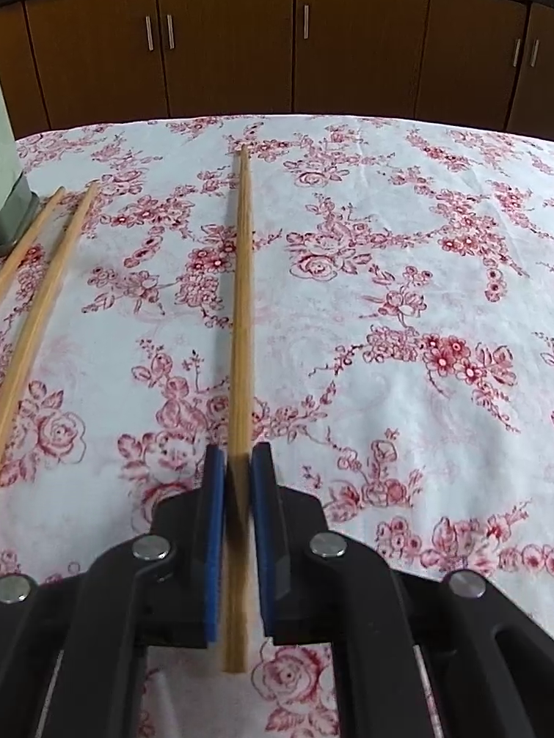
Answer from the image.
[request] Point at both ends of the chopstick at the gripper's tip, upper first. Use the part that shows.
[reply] (245, 146) and (234, 673)
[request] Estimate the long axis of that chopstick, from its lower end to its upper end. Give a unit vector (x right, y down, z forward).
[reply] (-0.03, -0.79, 0.62)
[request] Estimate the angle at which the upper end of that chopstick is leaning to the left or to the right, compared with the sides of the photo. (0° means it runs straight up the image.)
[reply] 1° right
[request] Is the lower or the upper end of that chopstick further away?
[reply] upper
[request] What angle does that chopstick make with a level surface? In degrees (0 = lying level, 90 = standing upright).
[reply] 1°
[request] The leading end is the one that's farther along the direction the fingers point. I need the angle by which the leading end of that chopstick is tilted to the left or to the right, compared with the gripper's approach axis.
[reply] 1° right
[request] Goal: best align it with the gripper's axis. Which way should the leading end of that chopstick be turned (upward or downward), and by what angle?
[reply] turn it 35° down
